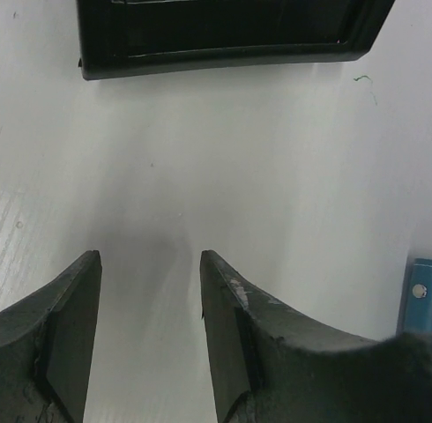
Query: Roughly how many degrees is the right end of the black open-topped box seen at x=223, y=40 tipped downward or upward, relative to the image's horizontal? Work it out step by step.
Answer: Ends: right x=387, y=33; left x=79, y=48
Result: 3° up
